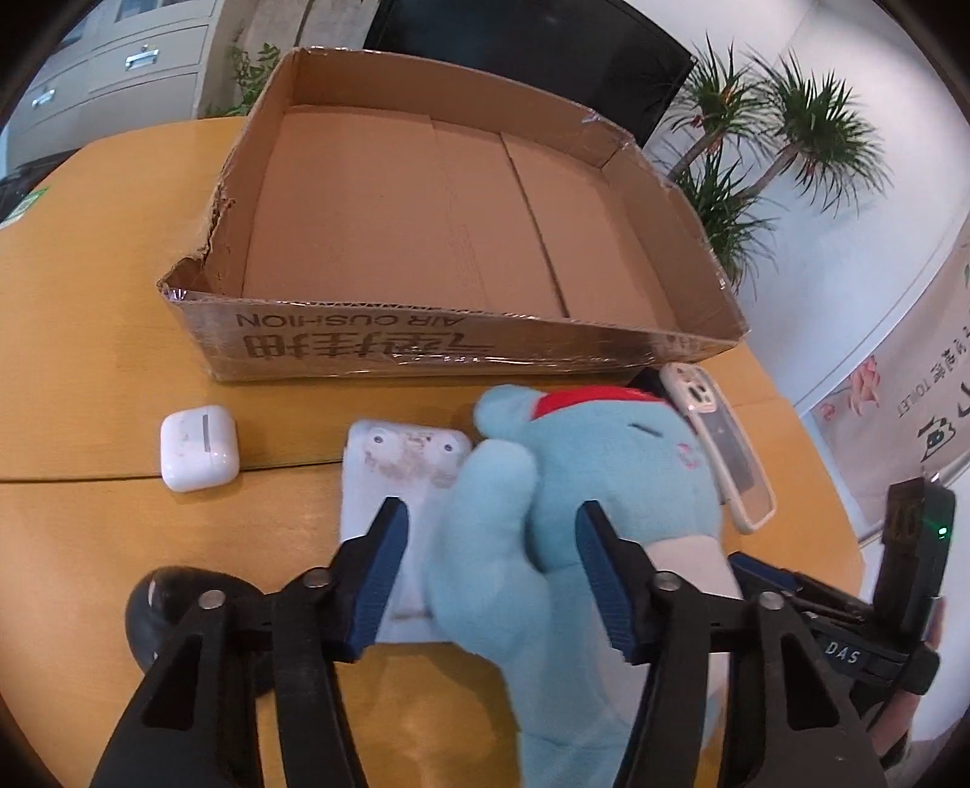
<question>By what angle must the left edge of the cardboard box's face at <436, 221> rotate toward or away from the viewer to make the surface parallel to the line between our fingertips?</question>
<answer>Turn it 25° away from the viewer.</answer>
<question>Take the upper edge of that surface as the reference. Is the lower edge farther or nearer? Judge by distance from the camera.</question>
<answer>Nearer.</answer>
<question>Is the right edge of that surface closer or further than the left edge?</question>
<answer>Further.</answer>
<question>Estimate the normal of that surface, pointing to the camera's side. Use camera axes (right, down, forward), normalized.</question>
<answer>x=0.44, y=-0.35, z=-0.83</answer>
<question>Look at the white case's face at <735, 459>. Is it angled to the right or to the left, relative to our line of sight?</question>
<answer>Right.</answer>
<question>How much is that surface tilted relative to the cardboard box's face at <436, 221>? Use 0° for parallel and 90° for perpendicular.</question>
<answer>12°.</answer>
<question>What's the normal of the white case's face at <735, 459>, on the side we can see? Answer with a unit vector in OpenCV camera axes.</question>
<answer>x=0.32, y=-0.53, z=-0.79</answer>
